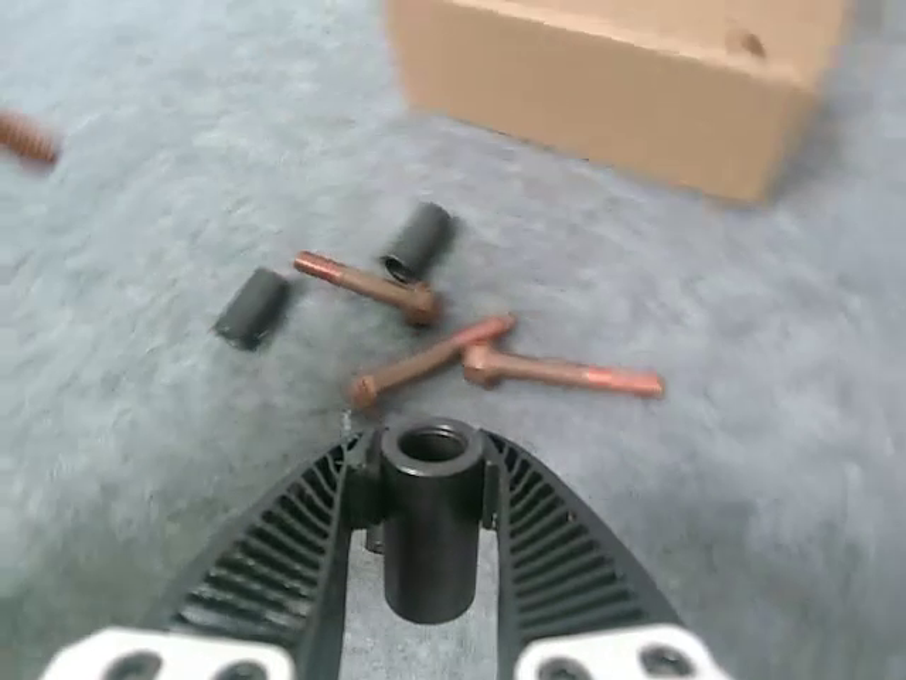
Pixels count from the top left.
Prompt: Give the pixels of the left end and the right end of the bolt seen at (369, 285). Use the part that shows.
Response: (295, 258) and (440, 312)

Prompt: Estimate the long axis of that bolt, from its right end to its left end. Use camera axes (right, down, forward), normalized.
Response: (-0.84, -0.33, 0.44)

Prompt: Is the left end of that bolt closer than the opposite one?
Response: Nope.

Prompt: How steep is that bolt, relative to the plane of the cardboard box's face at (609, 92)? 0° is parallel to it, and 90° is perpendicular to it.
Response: 0°.

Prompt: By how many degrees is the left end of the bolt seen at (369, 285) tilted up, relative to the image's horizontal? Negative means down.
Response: 20

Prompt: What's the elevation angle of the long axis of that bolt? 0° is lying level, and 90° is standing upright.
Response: 7°.

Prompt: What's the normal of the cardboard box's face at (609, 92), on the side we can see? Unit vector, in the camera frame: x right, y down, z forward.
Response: (-0.50, 0.79, -0.37)

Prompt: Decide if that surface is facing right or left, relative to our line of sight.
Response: Left.

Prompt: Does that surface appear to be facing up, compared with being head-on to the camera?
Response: Nope.

